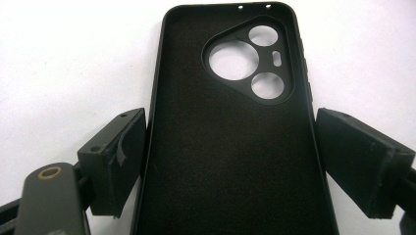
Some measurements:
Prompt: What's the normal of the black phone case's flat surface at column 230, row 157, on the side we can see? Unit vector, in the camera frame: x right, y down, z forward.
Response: (0.01, -0.50, -0.87)

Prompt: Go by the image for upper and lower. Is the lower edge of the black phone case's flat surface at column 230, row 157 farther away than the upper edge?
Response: no

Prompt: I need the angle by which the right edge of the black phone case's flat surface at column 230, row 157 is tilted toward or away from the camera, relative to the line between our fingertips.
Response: 0°

